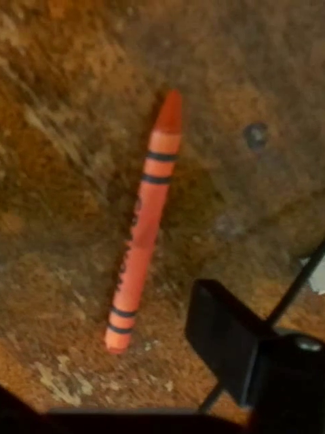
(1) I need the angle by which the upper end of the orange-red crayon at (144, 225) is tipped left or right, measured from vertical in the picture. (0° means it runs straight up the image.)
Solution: Right by 14°
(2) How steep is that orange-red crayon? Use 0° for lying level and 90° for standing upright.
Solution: 0°
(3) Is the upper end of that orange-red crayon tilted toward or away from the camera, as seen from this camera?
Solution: Toward
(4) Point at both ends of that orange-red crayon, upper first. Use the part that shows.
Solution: (177, 90) and (113, 353)
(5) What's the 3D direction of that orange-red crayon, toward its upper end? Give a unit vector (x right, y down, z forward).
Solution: x=0.21, y=-0.91, z=-0.35
